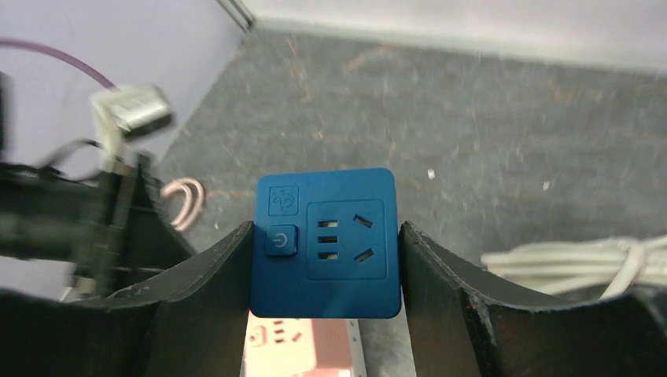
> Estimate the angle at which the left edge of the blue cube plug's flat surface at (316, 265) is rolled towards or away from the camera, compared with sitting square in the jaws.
away by 8 deg
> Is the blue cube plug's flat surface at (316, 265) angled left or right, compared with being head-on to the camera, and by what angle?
left by 10 deg
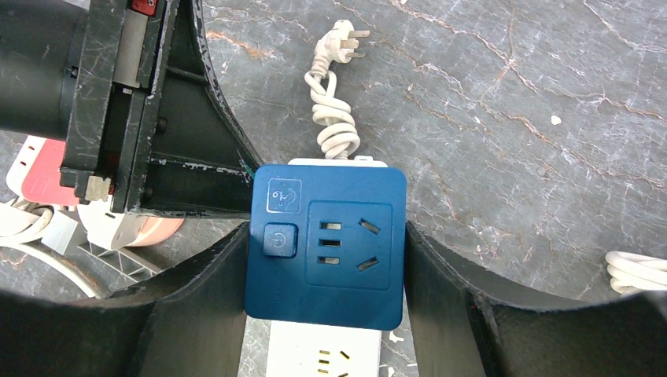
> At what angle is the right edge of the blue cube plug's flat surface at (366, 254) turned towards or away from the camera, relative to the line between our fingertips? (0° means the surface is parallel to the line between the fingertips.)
towards by 6 deg
